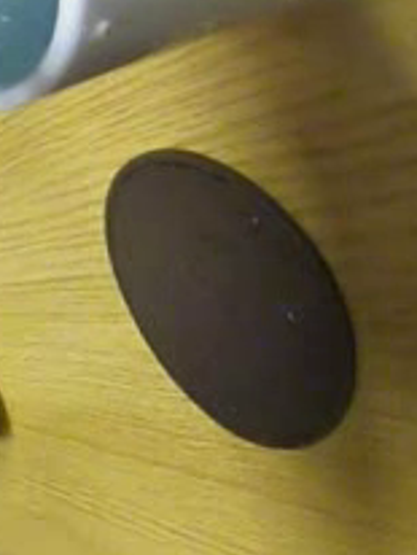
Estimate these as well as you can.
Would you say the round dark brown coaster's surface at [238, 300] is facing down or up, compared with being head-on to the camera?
Down.

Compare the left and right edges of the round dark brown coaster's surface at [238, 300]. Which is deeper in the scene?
Left.

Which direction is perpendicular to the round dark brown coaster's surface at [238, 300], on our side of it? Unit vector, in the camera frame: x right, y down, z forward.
(-0.64, 0.46, -0.61)

